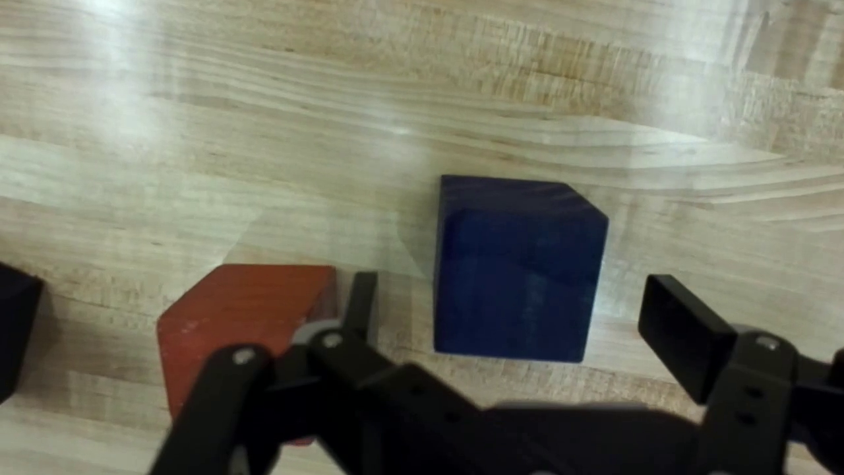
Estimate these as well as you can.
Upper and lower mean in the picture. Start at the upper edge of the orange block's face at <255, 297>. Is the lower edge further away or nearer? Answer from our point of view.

nearer

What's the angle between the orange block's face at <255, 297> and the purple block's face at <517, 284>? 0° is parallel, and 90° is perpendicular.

90 degrees

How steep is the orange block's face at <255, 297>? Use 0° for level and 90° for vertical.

89 degrees

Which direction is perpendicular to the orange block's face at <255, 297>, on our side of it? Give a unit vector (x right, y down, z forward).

(0.03, -0.96, -0.29)

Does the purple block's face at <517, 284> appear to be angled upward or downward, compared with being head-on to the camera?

down

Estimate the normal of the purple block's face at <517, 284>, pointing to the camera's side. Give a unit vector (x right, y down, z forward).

(-0.05, 0.30, -0.95)

